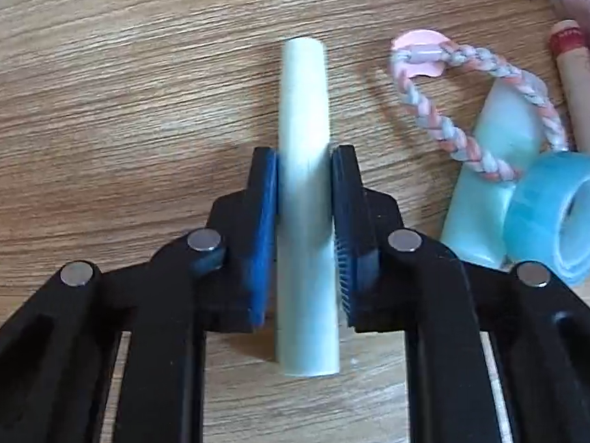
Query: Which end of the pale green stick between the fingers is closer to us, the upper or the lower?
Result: lower
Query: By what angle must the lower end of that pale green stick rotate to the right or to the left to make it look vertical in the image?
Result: turn it 1 degree left
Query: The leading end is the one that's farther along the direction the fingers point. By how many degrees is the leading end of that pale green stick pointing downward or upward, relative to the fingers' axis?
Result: 40 degrees up
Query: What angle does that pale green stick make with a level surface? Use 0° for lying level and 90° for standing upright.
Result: 2 degrees
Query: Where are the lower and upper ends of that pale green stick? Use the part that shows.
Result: 308,377 and 300,37
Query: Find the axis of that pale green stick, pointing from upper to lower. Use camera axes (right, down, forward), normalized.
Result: x=0.01, y=0.98, z=-0.21
